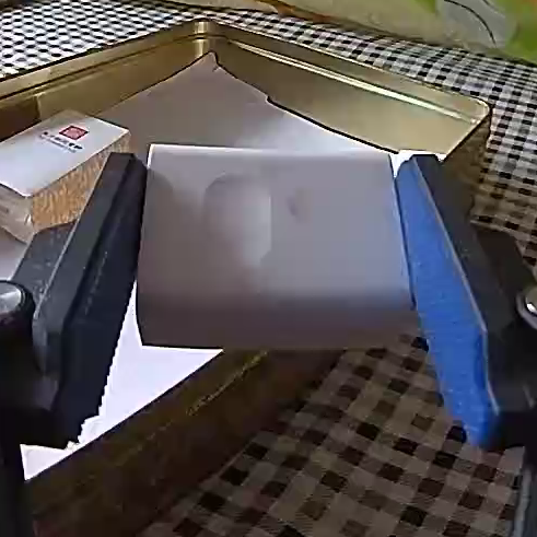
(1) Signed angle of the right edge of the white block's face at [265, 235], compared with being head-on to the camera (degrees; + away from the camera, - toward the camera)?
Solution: 4
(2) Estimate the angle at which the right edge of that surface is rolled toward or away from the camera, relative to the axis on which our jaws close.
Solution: Away by 3°.
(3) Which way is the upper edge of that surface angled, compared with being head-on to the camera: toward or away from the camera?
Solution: Away.
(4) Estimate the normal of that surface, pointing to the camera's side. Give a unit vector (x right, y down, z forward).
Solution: [0.06, -0.40, -0.91]
